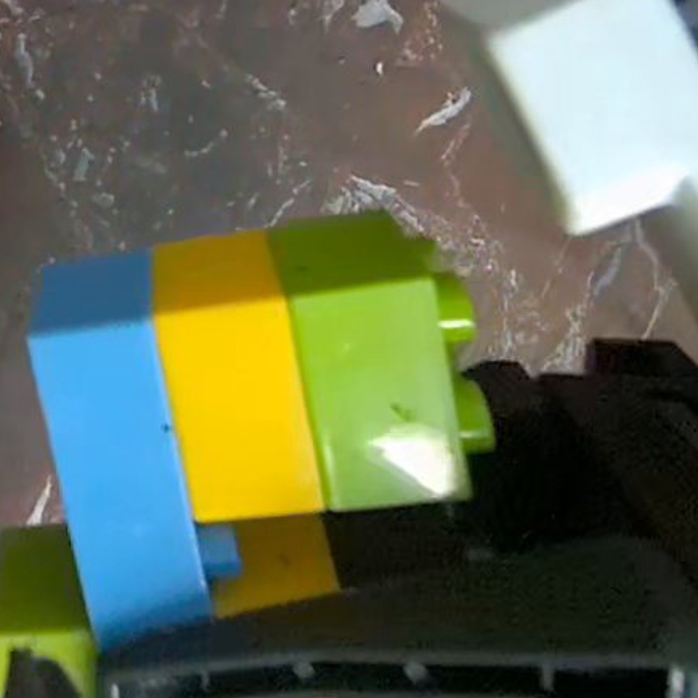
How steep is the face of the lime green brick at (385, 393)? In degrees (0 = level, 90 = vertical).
42°
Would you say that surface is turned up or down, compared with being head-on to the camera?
Down
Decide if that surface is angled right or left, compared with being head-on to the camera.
Right
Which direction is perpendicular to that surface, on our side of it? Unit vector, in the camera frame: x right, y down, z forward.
[0.32, 0.36, -0.88]
